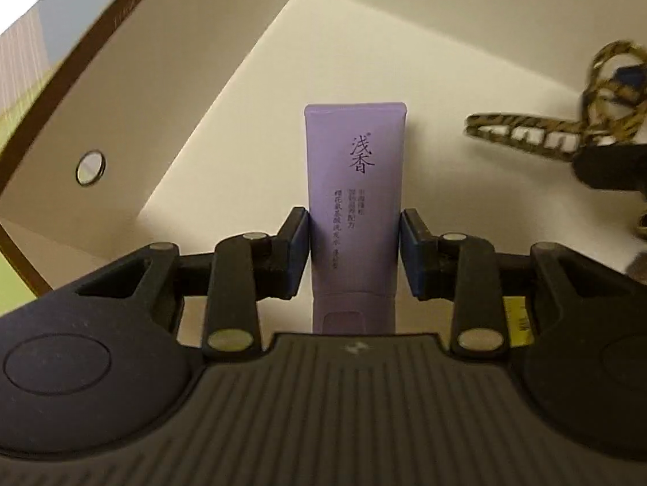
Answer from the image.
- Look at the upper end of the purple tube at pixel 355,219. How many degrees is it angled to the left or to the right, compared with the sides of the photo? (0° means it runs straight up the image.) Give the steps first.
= Ends: upper 356,103; lower 353,334
Result: To the right by 1 degree.
